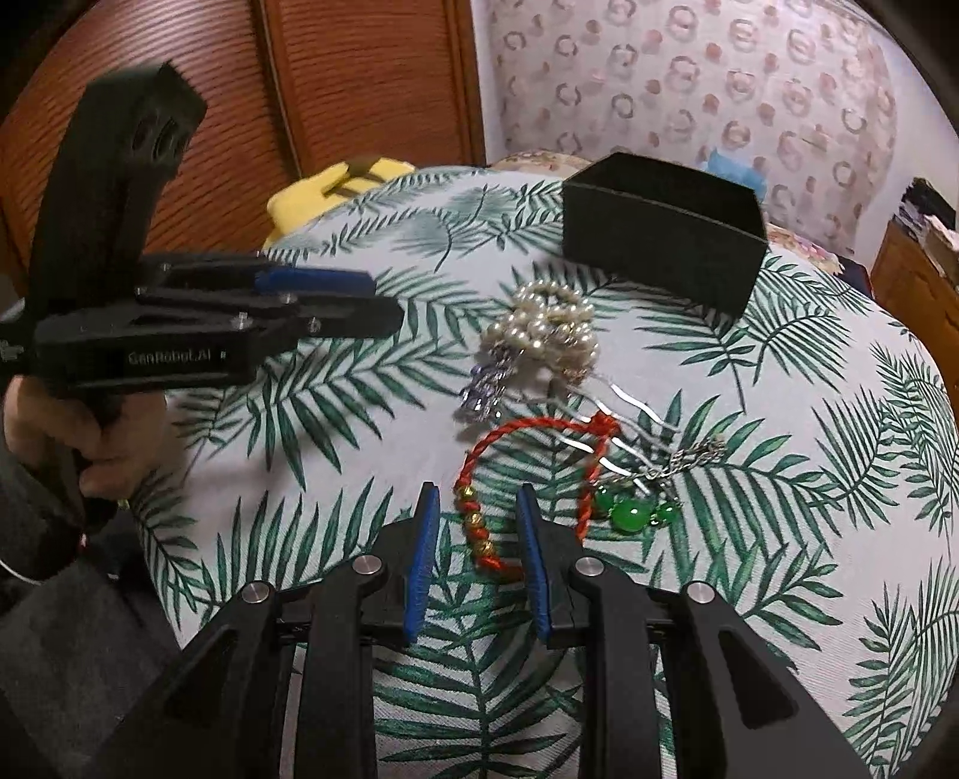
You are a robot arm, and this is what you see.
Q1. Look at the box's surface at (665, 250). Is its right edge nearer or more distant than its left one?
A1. Nearer

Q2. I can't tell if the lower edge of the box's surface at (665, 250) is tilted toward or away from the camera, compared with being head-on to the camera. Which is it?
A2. Away

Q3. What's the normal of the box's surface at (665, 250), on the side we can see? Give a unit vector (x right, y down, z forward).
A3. x=-0.54, y=0.69, z=-0.49

